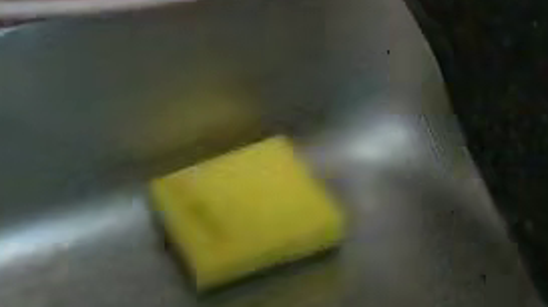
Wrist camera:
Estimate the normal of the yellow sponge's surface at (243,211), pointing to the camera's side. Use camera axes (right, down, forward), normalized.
x=0.12, y=-0.62, z=-0.77
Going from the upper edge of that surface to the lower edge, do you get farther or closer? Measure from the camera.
closer
